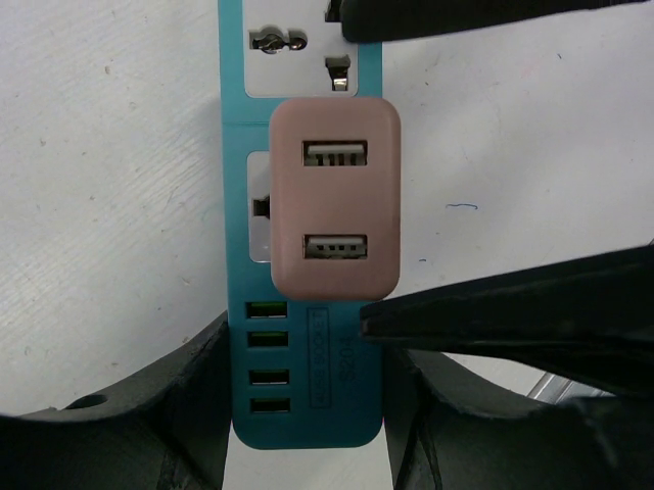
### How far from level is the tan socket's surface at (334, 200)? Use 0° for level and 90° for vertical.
21°

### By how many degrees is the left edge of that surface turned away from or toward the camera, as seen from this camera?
away by 1°

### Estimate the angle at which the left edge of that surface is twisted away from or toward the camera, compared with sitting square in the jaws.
away by 2°

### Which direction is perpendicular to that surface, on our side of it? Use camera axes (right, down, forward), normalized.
[-0.03, 0.06, -1.00]

